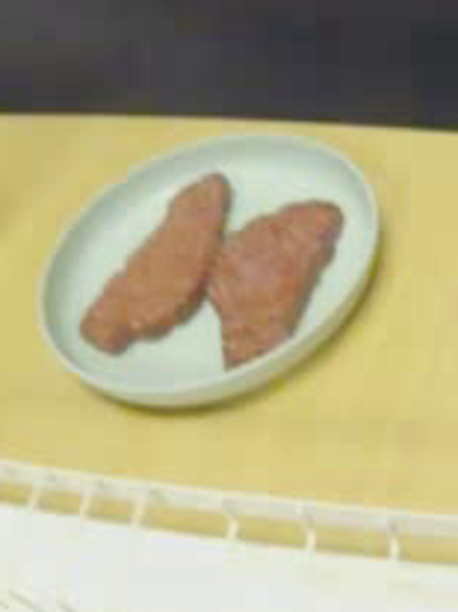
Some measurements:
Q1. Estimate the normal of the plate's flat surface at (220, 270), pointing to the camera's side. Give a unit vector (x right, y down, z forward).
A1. (-0.30, -0.65, -0.70)

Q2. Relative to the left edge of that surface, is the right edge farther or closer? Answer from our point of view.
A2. Closer

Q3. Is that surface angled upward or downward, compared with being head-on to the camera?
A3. Up

